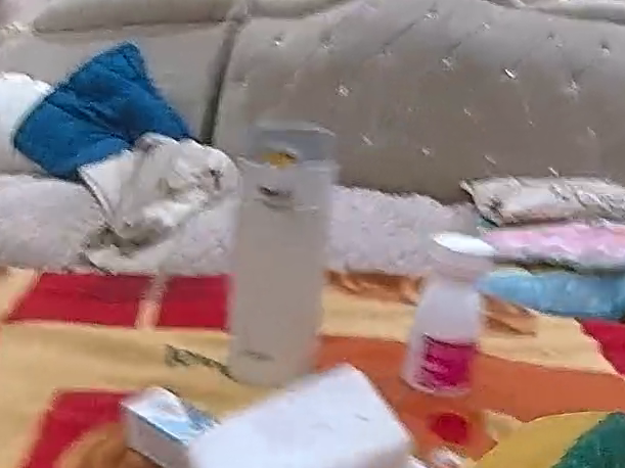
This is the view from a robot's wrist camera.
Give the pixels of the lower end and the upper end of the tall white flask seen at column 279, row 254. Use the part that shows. column 268, row 385 and column 297, row 124
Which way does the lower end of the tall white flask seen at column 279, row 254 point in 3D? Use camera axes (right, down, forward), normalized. [-0.11, 0.95, 0.29]
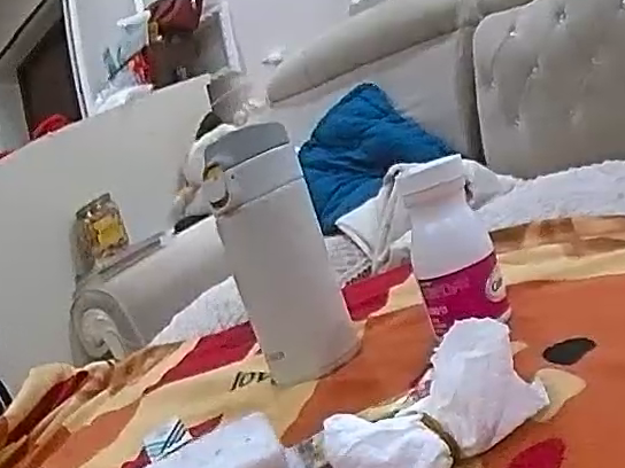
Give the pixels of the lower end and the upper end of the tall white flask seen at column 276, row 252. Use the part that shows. column 324, row 374 and column 237, row 129
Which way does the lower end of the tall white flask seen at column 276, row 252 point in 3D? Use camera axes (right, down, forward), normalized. [0.37, 0.92, 0.11]
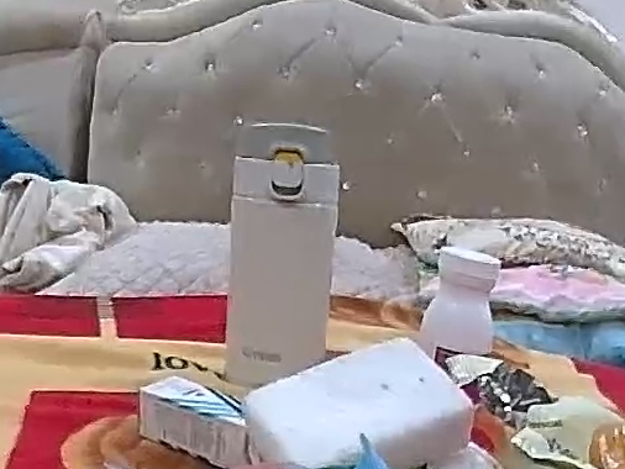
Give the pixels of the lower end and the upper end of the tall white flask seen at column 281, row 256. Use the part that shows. column 266, row 389 and column 294, row 124
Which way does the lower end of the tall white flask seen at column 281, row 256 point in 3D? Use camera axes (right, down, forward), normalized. [-0.13, 0.98, 0.18]
